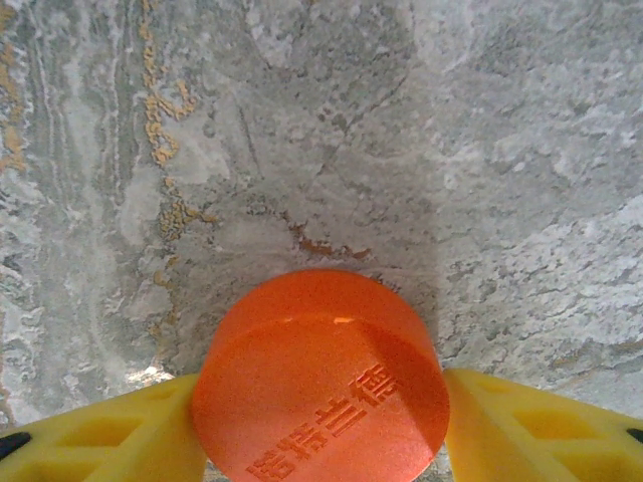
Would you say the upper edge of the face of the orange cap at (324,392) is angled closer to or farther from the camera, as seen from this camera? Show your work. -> Normal (right, down, forward): x=0.00, y=0.36, z=-0.93
Result: Closer
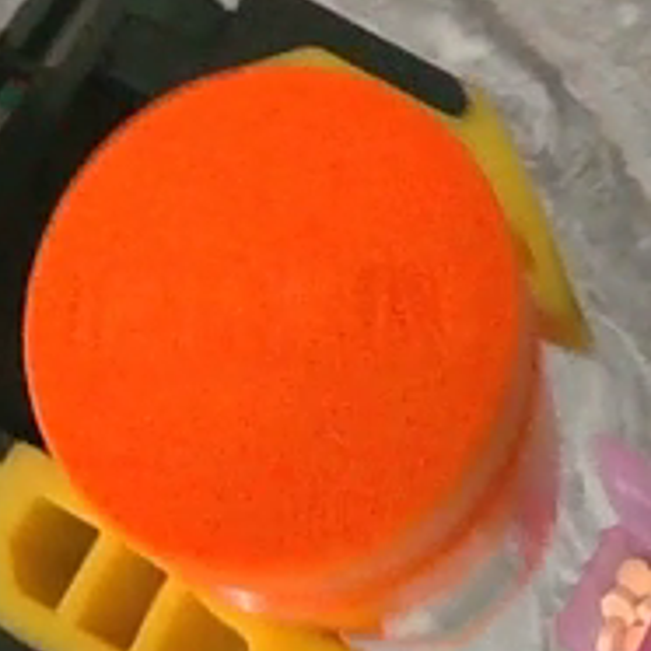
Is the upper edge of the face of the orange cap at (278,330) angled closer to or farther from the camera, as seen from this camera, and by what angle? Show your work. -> Normal (right, down, forward): x=-0.10, y=-0.20, z=-0.98
Result: 11° farther
